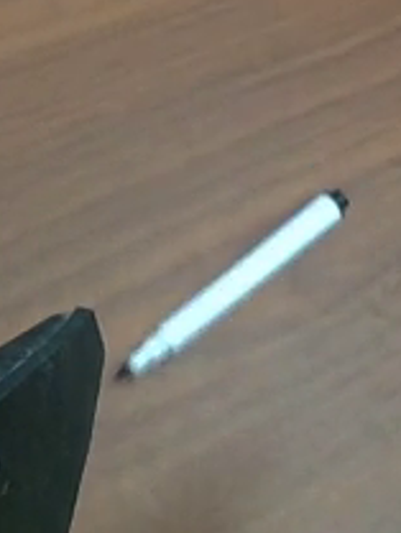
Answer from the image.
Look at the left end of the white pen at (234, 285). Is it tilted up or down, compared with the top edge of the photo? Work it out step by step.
Ends: left (118, 378); right (345, 196)
Result: down
